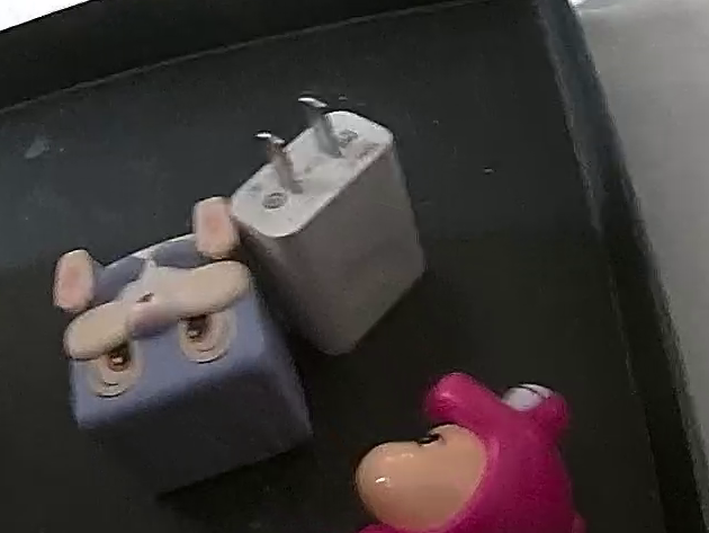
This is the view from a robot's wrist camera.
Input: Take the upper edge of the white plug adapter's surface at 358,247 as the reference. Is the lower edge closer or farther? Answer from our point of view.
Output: Farther.
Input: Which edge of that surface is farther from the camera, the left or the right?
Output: Right.
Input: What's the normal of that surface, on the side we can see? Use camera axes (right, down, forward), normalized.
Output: [0.69, 0.41, -0.60]
